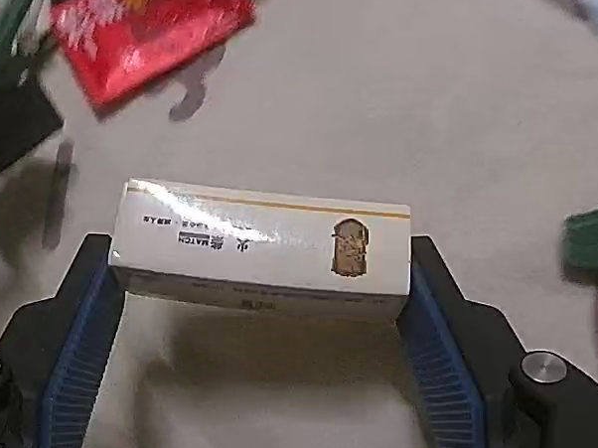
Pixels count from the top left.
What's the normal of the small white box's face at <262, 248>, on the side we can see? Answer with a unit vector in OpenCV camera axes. x=0.03, y=-0.36, z=-0.93
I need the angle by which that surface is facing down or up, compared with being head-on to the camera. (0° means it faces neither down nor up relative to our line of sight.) up by 19 deg
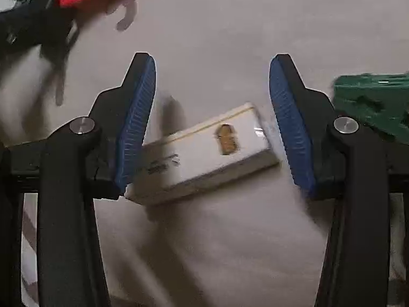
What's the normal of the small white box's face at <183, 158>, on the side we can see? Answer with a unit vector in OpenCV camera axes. x=-0.39, y=-0.09, z=-0.92
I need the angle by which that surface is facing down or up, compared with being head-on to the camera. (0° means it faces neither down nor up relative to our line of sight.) up by 5 deg
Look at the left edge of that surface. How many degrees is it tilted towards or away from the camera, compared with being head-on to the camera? away from the camera by 27 deg
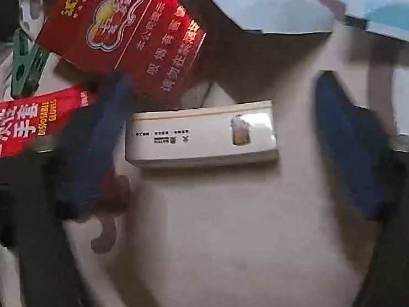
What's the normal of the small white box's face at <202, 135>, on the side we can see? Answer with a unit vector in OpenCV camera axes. x=-0.23, y=-0.13, z=-0.96
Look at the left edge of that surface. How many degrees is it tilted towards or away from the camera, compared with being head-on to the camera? away from the camera by 14 deg
